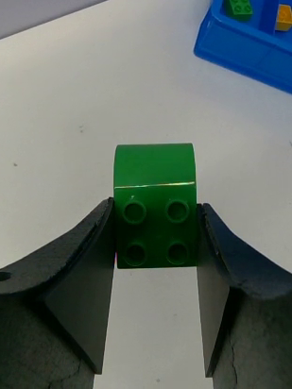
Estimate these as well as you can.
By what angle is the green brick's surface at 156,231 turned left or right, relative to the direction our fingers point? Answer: Right by 5°
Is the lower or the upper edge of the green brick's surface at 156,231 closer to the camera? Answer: The upper edge
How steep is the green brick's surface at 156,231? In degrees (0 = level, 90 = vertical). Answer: 30°
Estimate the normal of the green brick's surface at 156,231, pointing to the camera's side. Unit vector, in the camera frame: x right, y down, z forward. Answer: x=-0.01, y=0.25, z=-0.97
